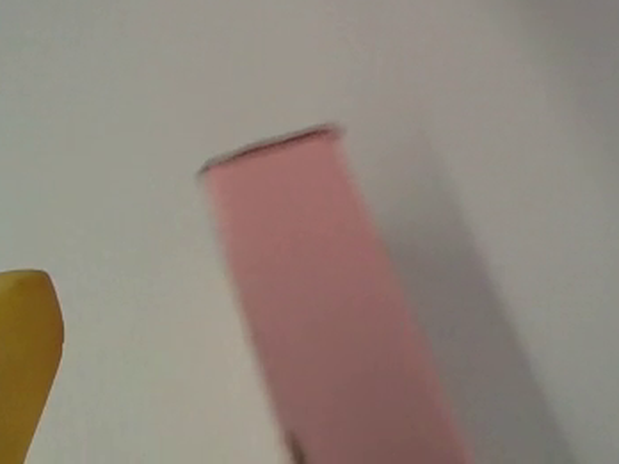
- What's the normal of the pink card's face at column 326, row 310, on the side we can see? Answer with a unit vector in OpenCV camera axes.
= x=0.03, y=-0.30, z=-0.95
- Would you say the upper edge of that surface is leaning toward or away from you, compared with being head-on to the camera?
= away from me
